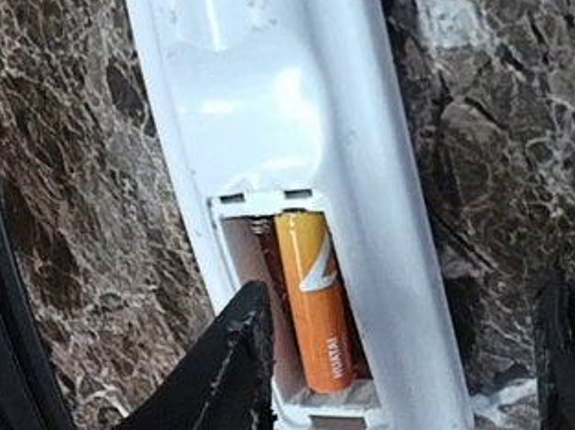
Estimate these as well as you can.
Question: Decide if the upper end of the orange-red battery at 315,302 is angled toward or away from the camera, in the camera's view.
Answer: toward the camera

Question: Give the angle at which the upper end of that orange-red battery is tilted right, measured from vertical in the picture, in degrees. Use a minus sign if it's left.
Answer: -10

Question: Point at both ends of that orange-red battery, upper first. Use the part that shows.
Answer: 300,211 and 333,392

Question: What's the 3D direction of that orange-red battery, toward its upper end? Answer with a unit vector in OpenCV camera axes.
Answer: [-0.14, -0.91, -0.40]

